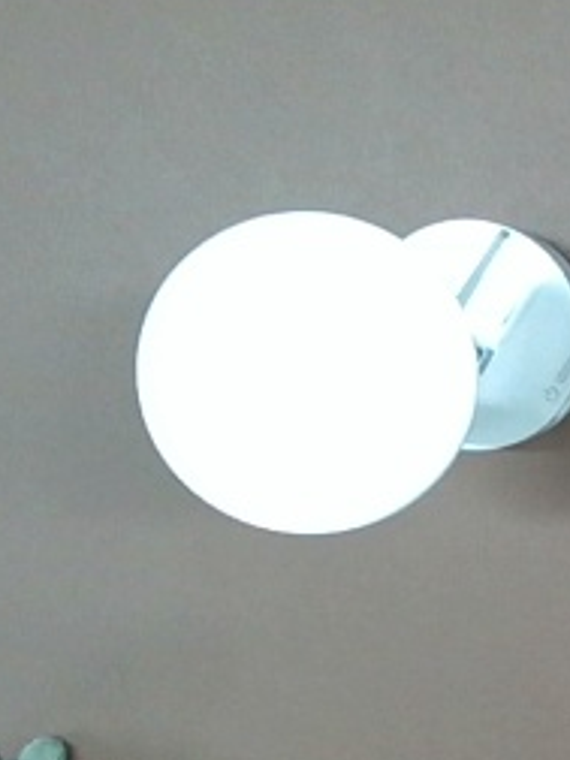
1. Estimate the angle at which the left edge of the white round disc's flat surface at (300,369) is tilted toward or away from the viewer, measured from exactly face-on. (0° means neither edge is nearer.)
13 deg away from the viewer
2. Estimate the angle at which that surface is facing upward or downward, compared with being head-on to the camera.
9 deg upward
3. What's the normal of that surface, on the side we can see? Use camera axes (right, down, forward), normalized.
x=-0.23, y=-0.14, z=-0.96
